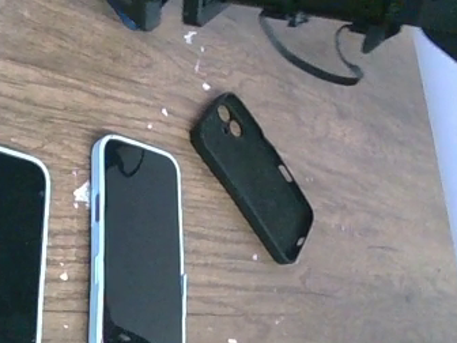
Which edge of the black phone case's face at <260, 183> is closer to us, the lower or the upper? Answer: Lower.
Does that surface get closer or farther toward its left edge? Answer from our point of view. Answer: Closer.
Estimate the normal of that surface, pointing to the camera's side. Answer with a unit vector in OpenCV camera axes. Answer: (0.76, -0.27, -0.59)
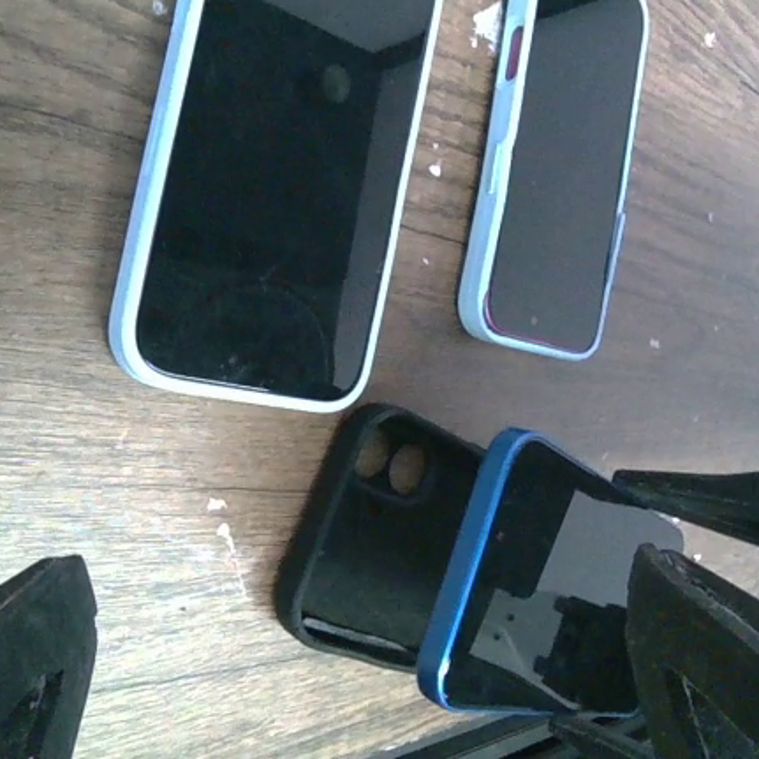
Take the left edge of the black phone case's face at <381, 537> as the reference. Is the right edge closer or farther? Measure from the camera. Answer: Farther.
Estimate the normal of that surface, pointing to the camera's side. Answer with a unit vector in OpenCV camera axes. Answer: (0.65, 0.10, -0.75)
